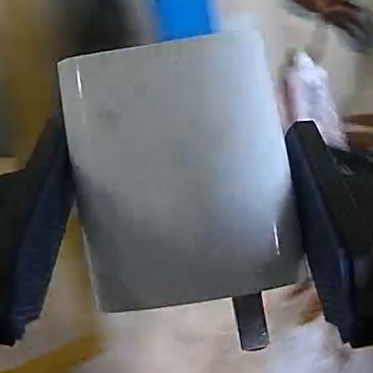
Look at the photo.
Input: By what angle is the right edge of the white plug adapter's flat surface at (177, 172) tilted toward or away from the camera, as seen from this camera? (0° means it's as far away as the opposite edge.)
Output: Toward by 1°
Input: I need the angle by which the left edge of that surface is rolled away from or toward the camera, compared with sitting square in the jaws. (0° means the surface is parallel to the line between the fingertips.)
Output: Away by 1°
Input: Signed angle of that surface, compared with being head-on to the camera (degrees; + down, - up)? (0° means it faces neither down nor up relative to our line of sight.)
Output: 5
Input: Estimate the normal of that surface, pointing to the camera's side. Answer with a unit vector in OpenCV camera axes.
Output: (0.00, 0.11, -0.99)
